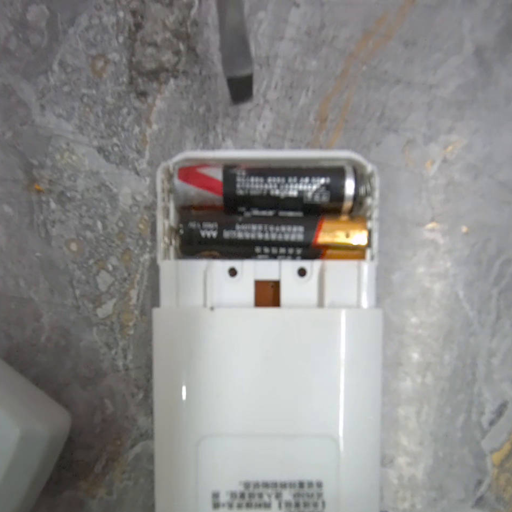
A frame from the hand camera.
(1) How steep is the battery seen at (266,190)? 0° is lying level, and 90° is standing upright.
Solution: 4°
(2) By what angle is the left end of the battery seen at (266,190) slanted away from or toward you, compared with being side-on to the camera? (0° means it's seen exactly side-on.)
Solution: 2° toward
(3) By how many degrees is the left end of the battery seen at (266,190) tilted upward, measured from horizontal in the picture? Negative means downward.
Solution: 2
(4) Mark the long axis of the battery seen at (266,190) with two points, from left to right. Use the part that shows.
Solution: (174,187) and (358,194)
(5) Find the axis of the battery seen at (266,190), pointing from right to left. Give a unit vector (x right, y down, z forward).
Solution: [-1.00, -0.03, 0.00]
